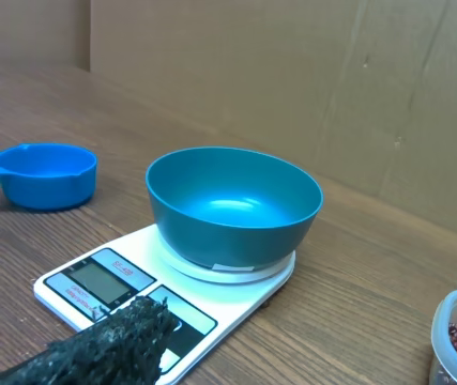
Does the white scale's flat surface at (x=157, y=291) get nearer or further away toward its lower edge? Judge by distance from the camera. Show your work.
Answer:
Normal (right, down, forward): (0.05, -0.84, -0.54)
Result: Nearer.
